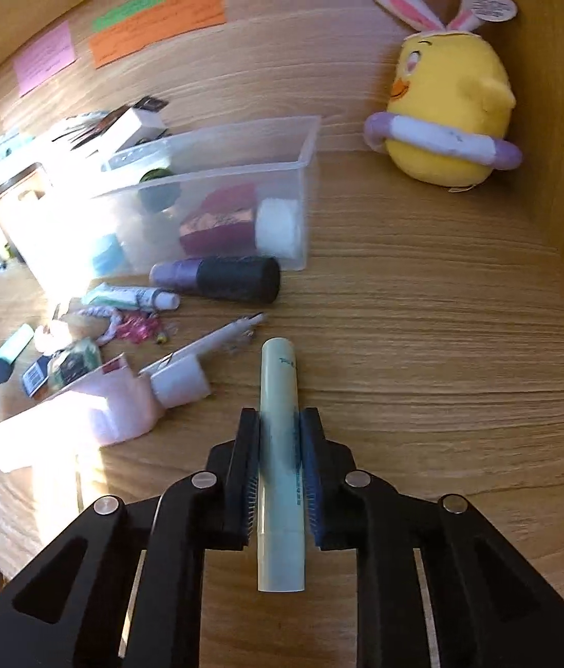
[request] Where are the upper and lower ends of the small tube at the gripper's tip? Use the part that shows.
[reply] (x=278, y=338) and (x=280, y=591)
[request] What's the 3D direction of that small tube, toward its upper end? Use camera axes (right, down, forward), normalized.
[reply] (-0.01, -0.73, 0.68)
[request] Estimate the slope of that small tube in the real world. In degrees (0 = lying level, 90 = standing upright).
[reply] 1 degree
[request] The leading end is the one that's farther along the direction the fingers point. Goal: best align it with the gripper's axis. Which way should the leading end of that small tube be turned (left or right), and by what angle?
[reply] 0 degrees
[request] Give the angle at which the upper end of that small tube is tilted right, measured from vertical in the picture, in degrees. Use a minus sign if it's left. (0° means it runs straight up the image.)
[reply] 0
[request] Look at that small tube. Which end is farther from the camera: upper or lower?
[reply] the upper end
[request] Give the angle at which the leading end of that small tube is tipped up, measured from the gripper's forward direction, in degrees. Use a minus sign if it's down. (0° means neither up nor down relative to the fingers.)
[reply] 33
